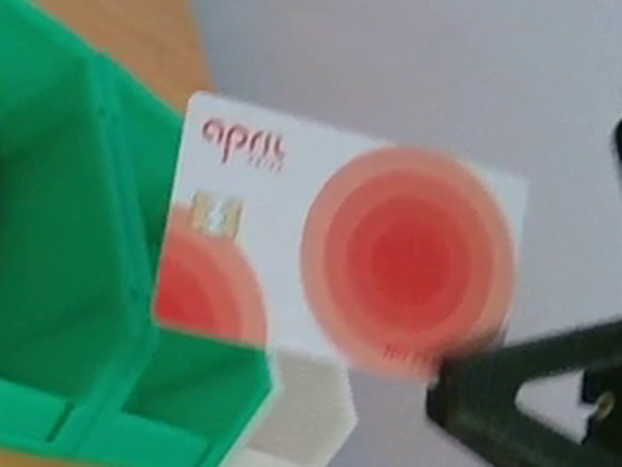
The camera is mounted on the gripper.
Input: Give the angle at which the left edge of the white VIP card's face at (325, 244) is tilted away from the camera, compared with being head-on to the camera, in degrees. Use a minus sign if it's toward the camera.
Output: -23
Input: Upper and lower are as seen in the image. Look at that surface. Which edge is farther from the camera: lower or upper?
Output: The upper edge.
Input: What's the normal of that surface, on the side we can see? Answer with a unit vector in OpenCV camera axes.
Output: [0.37, -0.24, -0.90]
